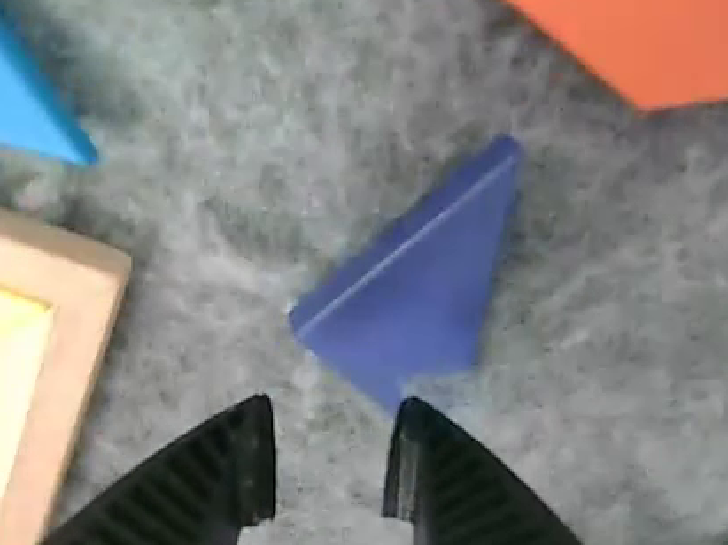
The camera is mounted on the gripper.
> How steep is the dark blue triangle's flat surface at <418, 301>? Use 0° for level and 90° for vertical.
9 degrees
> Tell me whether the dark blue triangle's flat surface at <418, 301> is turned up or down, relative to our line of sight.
Down
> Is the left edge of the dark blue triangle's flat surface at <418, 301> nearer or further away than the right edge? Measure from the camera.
Nearer
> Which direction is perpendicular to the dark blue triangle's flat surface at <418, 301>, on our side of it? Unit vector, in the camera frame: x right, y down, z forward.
[0.11, 0.57, -0.81]
